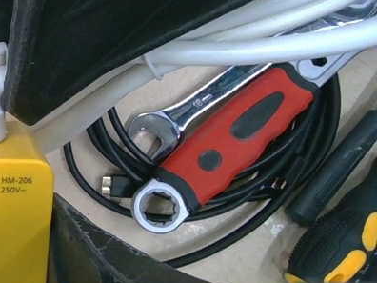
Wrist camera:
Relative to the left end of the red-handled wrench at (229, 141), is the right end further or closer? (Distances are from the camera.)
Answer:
Further
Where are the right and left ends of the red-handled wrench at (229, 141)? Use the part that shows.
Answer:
(339, 40) and (140, 224)
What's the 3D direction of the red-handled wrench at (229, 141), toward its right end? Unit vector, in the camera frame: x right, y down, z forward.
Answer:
x=0.66, y=-0.68, z=0.33
